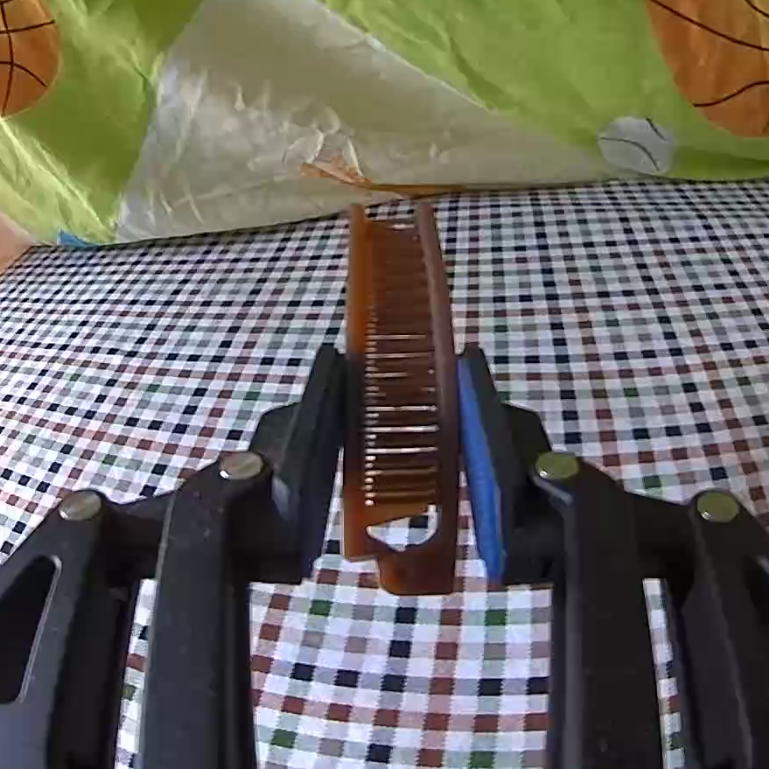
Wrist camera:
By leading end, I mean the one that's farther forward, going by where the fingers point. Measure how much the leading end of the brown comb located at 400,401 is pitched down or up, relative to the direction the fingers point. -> Up by 38 deg.
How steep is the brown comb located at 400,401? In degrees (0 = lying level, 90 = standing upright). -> 25 deg.
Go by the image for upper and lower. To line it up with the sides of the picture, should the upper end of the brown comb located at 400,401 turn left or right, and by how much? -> 0 deg.
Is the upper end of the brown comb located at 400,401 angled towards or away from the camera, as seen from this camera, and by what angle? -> Away by 21 deg.
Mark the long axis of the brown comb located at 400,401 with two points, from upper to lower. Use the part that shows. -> 401,204 and 399,595
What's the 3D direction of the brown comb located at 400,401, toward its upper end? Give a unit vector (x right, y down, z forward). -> x=0.02, y=-0.94, z=0.34
